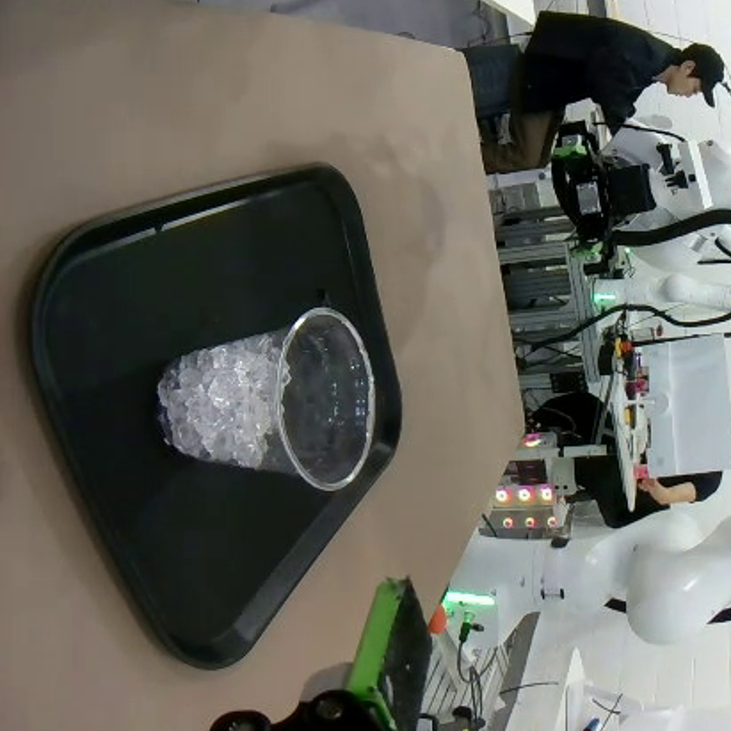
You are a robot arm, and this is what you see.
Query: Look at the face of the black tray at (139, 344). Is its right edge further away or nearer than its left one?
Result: Further away.
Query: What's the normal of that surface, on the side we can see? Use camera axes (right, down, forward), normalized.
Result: [0.86, -0.05, -0.51]
